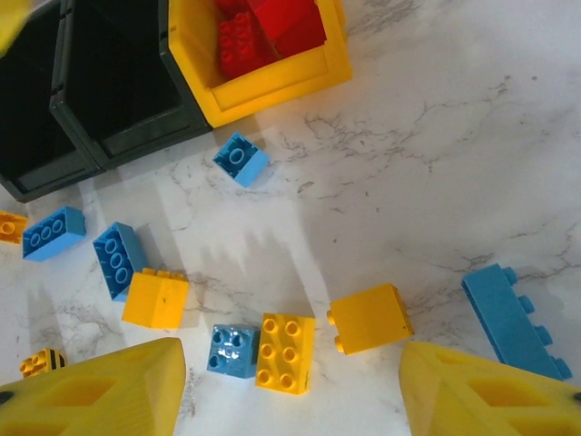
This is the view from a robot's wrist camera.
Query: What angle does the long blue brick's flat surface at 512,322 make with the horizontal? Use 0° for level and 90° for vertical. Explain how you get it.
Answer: Normal (right, down, forward): [-0.40, -0.26, -0.88]
Up: [-0.38, -0.27, -0.88]
Result: 1°
